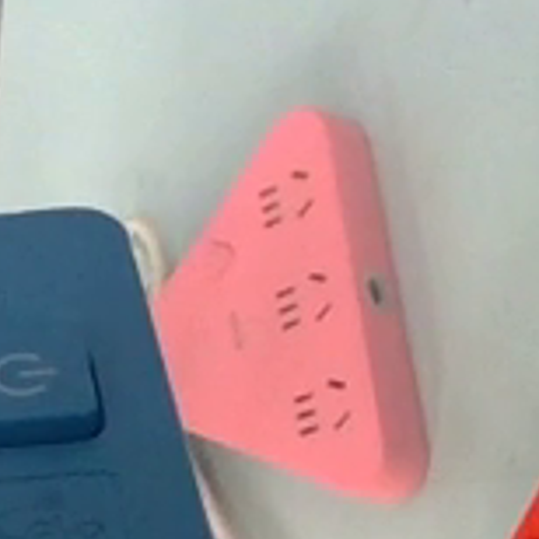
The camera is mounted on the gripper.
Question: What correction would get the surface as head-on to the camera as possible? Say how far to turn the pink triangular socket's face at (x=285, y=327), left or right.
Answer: turn it 36° right

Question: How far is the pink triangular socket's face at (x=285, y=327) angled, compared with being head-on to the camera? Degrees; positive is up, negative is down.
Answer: 14

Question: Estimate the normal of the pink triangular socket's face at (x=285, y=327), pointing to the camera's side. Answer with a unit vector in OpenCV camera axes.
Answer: (-0.59, -0.22, -0.78)

